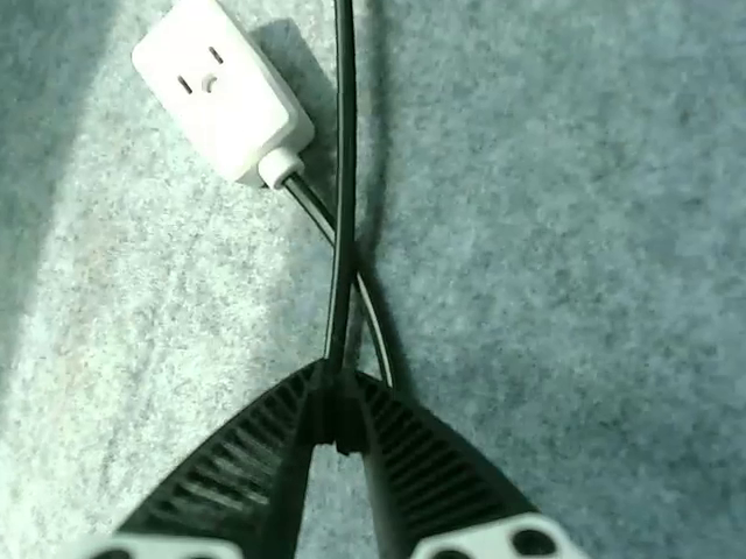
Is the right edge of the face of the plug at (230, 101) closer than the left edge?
Yes
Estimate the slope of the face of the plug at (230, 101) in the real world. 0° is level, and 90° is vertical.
17 degrees
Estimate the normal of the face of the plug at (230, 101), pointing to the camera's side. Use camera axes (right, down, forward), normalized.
[-0.21, 0.08, -0.98]
